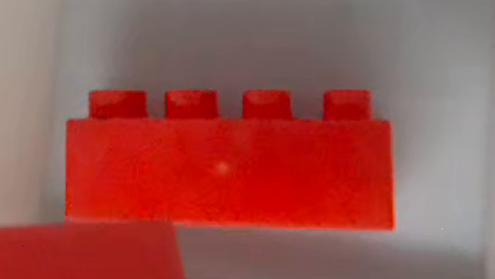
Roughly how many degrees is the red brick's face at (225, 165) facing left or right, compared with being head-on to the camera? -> Left by 4 degrees
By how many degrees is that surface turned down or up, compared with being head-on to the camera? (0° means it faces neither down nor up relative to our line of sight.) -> Down by 5 degrees
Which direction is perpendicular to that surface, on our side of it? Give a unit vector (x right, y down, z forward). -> [-0.04, 0.07, -1.00]
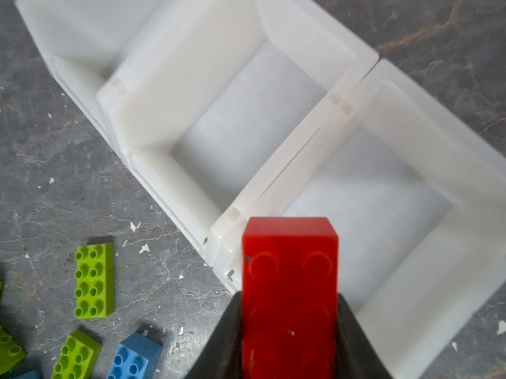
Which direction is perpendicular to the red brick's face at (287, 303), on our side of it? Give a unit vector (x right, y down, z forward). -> [-0.15, 0.12, -0.98]
